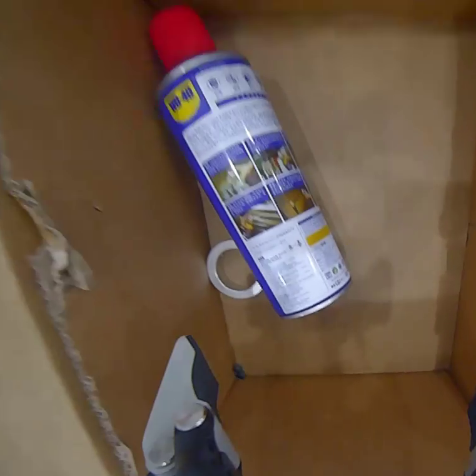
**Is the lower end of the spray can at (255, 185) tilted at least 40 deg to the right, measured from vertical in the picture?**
No.

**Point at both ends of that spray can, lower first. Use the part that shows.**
(320, 309) and (166, 9)

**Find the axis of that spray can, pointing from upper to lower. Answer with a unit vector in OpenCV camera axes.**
(0.46, 0.89, 0.00)

